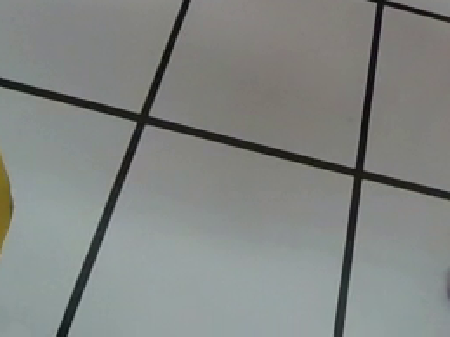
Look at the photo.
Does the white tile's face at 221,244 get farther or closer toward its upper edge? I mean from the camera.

Farther

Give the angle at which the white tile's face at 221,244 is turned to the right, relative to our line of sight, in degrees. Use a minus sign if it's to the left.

6

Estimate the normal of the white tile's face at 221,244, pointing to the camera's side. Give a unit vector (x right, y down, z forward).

x=0.10, y=-0.38, z=-0.92

